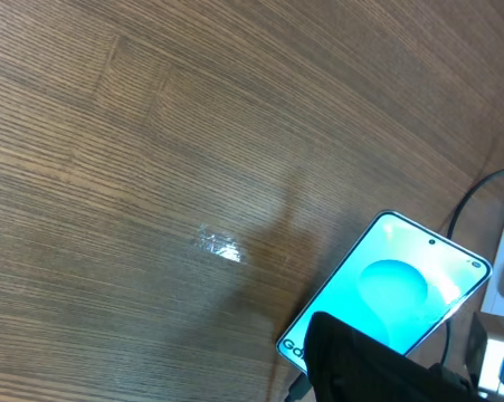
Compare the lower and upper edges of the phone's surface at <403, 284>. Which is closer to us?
upper

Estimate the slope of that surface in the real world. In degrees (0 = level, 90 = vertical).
51°

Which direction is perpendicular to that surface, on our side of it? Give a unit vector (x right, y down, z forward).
x=-0.25, y=0.11, z=-0.96

